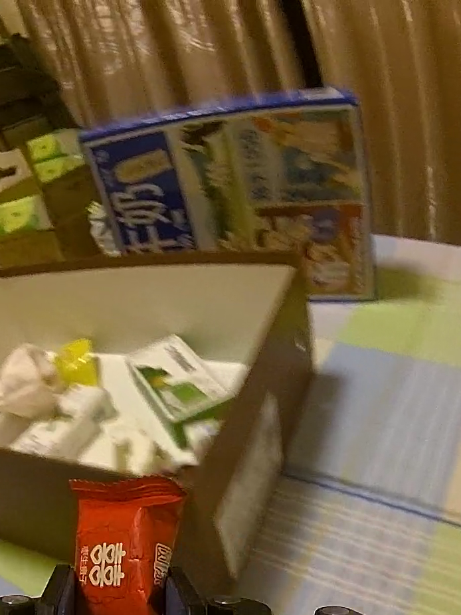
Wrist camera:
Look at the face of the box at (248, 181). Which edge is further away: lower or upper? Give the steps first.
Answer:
Normal (right, down, forward): [-0.13, 0.51, -0.85]
Result: The lower edge.
